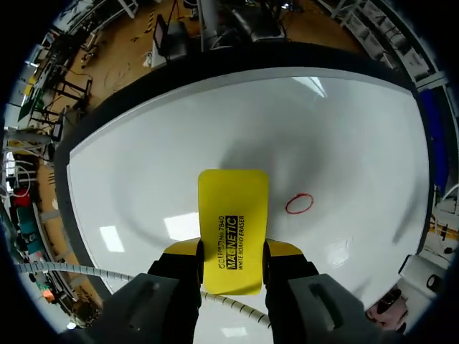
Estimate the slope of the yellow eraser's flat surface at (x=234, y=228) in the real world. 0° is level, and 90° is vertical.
5 degrees
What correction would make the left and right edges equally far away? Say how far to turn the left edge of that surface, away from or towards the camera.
turn it 1 degree towards the camera
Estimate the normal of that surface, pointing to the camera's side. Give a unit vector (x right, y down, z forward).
[-0.05, -0.08, -1.00]
